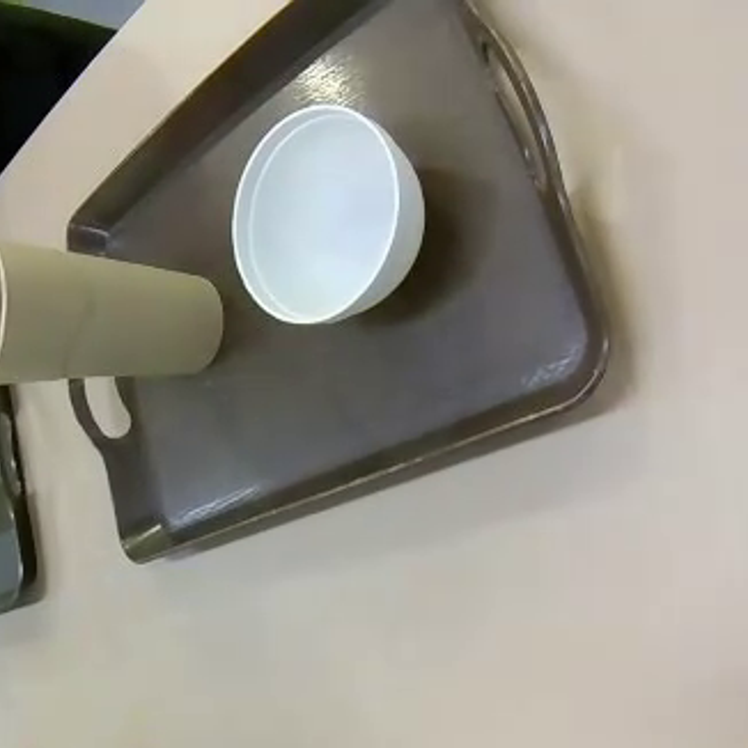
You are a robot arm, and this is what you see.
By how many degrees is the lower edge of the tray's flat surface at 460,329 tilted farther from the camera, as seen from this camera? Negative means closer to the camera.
-7

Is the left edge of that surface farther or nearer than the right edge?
Farther

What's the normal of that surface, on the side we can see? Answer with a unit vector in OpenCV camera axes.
(-0.64, -0.05, -0.77)

